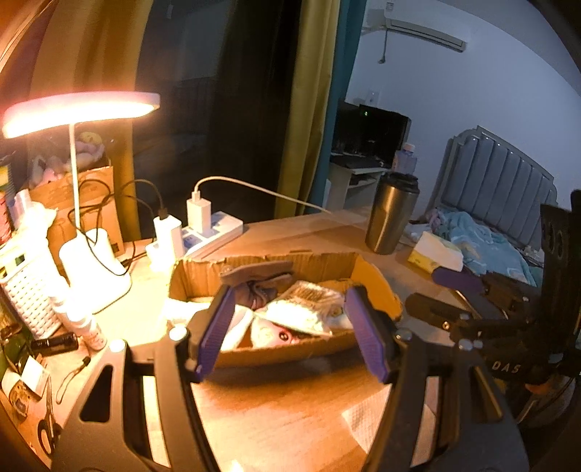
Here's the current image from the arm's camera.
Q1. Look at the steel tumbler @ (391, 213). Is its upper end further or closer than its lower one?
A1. Closer

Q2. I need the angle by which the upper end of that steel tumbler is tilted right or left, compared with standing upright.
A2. Left by 2 deg

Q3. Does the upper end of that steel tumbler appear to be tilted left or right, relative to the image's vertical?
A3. Right

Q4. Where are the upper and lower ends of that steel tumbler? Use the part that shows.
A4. (403, 171) and (376, 253)

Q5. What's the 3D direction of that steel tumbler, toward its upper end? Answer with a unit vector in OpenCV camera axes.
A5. [0.10, -0.83, -0.55]

